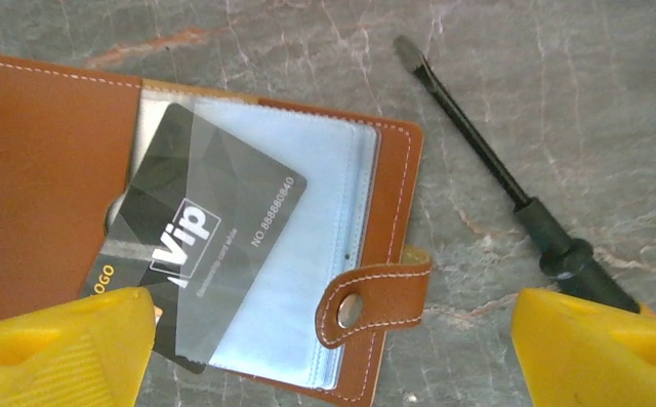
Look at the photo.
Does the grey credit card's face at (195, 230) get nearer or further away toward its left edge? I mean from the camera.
further away
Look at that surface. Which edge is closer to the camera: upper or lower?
the upper edge
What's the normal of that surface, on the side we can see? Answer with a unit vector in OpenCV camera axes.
(-0.11, 0.23, -0.97)
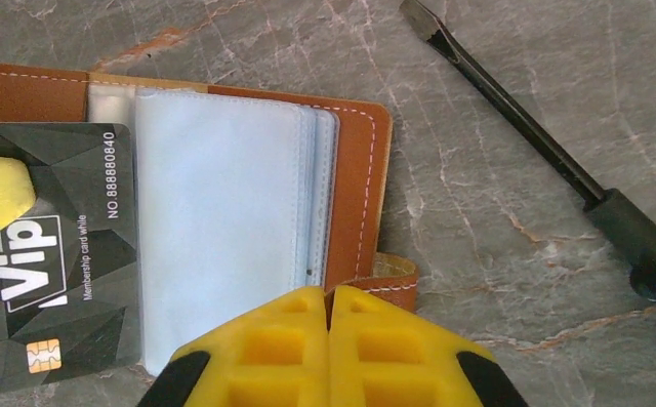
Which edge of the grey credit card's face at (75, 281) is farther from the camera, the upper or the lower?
the lower edge
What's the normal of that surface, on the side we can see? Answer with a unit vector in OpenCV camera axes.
(0.44, 0.32, -0.84)
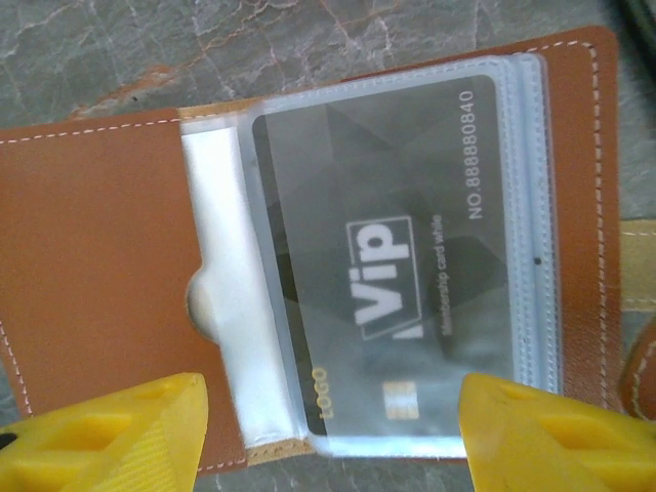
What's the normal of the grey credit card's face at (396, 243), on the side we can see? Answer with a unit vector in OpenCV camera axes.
(-0.16, 0.26, -0.95)
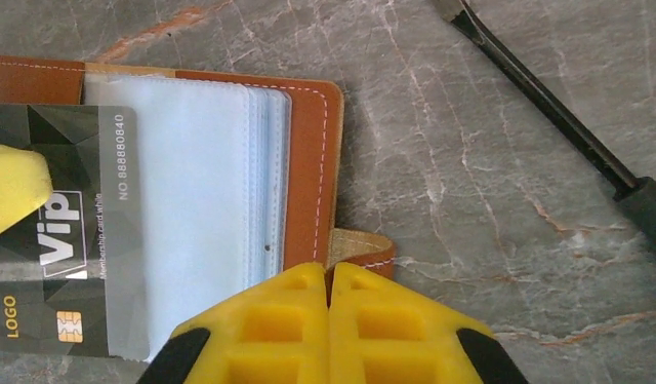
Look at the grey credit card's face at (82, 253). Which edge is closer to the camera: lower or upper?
the upper edge
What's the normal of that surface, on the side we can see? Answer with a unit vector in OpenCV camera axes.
(0.00, 0.27, -0.96)
